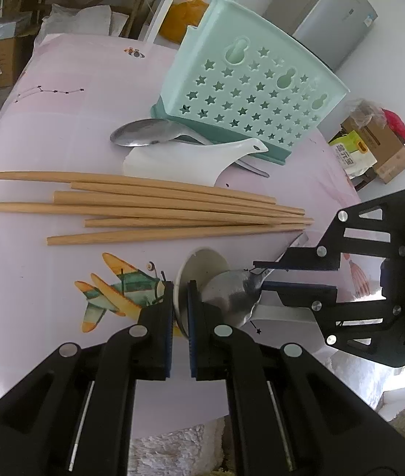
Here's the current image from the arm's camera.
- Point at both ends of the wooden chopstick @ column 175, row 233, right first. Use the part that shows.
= column 304, row 226 and column 46, row 240
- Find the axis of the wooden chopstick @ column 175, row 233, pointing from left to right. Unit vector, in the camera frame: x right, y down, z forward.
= [0.85, -0.06, 0.52]
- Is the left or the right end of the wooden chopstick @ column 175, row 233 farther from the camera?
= the right end
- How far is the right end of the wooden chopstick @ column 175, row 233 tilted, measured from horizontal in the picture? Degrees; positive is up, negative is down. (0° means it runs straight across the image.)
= 3
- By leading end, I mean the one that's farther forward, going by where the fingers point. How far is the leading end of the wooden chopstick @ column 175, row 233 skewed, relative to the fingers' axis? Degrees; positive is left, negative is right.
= -65
